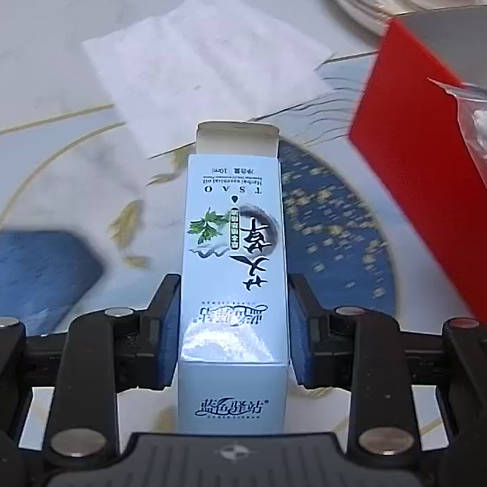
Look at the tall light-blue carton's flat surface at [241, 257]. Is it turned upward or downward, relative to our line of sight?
Upward
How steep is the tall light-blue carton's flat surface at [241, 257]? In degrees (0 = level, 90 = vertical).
7°
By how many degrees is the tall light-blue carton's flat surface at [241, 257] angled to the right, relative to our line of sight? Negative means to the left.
4
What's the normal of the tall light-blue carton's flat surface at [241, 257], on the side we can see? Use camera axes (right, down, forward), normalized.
[0.07, -0.45, -0.89]
